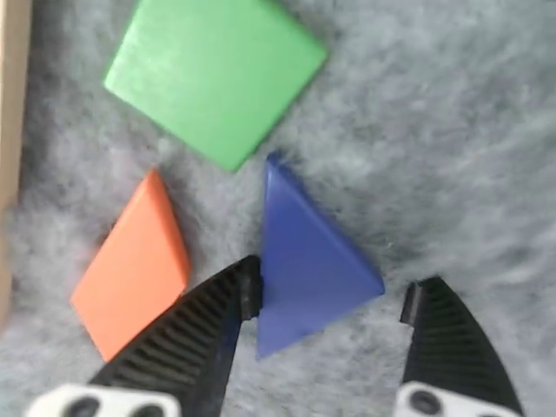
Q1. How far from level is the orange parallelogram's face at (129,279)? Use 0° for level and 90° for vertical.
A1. 3 degrees

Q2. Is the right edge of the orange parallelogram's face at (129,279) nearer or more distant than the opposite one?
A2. Nearer

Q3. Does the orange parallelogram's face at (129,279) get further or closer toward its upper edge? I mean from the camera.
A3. Closer

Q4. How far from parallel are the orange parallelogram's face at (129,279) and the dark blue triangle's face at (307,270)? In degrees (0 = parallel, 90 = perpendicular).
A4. 2 degrees

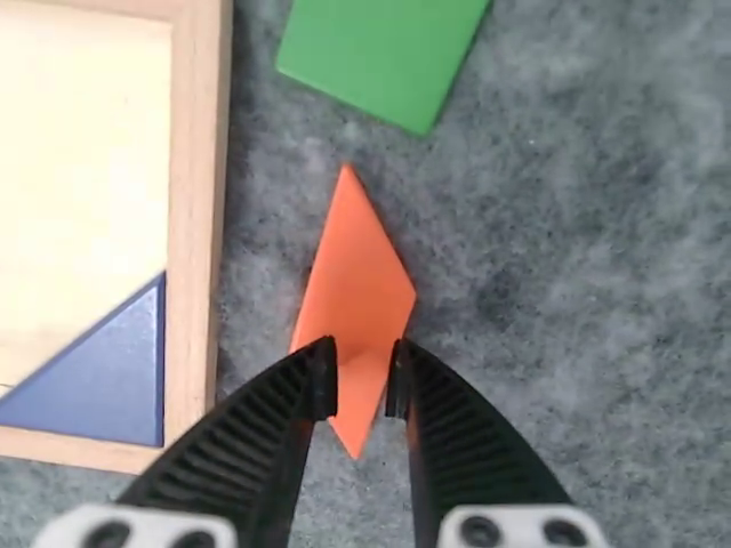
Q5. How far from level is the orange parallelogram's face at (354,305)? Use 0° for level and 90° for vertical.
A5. 2 degrees

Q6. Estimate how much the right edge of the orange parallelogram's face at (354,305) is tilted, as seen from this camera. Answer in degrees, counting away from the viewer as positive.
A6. -4

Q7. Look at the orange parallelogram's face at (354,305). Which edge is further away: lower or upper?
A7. The lower edge

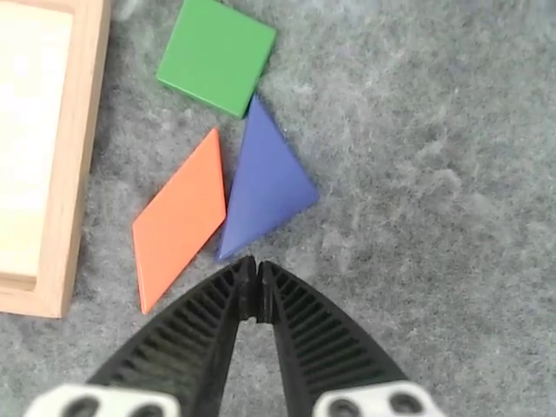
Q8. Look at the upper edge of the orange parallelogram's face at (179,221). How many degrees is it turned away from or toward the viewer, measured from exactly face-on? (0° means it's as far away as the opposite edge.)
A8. Toward the viewer by 4 degrees

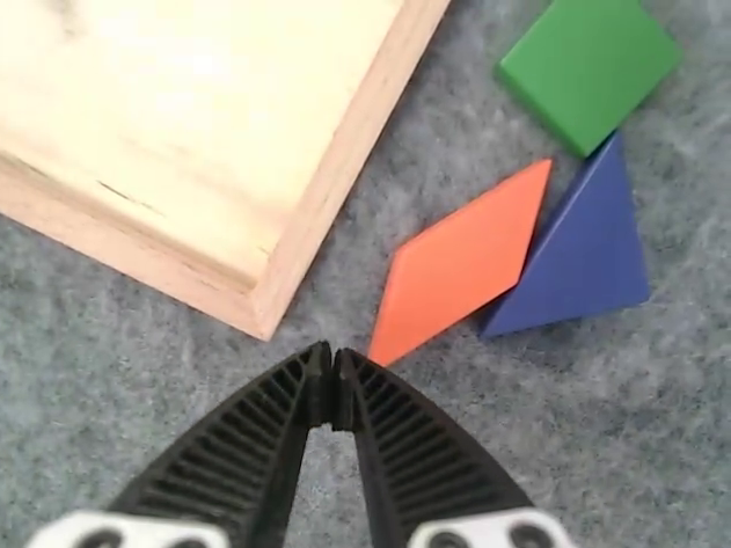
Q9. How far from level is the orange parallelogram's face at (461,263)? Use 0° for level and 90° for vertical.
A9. 3 degrees

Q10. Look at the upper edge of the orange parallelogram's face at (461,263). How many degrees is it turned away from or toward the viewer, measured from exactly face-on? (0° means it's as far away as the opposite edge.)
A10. Toward the viewer by 8 degrees

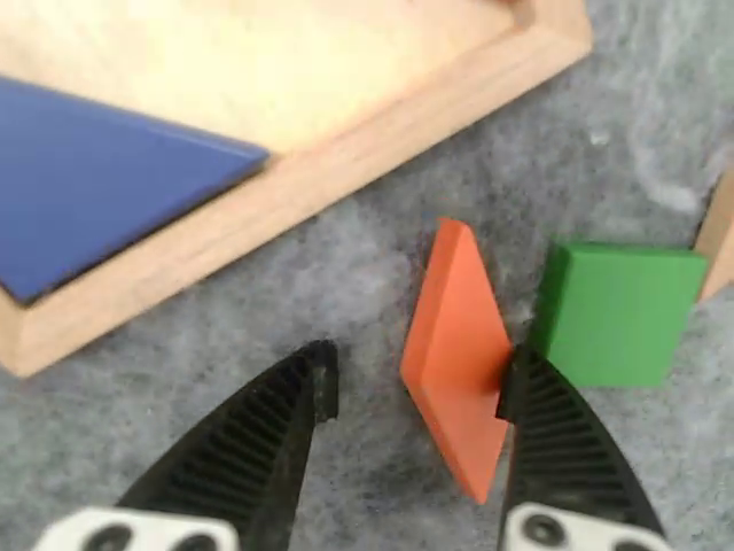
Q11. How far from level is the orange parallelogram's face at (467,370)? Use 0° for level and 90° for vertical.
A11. 14 degrees

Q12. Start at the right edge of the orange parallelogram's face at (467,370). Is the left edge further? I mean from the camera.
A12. No

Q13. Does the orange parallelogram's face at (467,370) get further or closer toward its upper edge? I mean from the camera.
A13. Closer

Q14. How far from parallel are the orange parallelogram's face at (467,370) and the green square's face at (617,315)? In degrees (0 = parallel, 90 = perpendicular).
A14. 16 degrees

